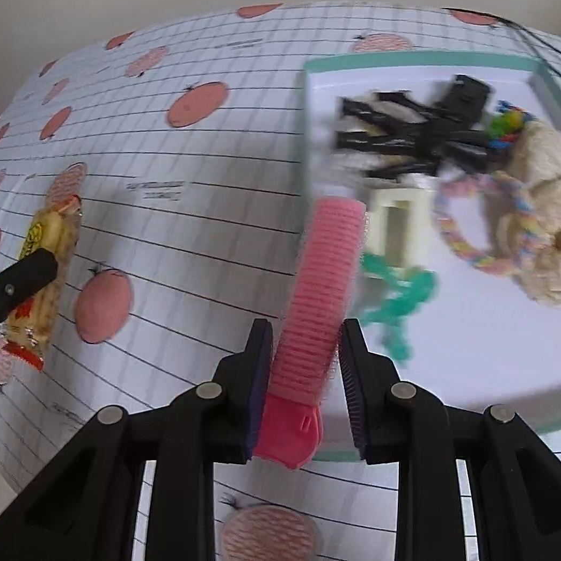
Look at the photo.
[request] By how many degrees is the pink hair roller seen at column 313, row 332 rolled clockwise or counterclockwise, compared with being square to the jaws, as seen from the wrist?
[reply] 17° clockwise.
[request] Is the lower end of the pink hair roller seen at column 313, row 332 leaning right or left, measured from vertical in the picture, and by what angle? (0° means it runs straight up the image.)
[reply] 14° left.
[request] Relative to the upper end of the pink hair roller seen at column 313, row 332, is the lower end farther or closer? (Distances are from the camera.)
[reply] Closer.
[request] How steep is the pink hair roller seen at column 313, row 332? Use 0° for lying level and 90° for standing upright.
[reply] 1°.
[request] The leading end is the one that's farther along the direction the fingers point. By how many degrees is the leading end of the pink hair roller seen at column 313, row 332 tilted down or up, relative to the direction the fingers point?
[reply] 53° up.
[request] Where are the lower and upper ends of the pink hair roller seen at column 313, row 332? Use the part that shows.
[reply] column 278, row 466 and column 344, row 196
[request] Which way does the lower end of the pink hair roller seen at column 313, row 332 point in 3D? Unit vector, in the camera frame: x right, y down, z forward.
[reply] x=-0.26, y=0.93, z=-0.25
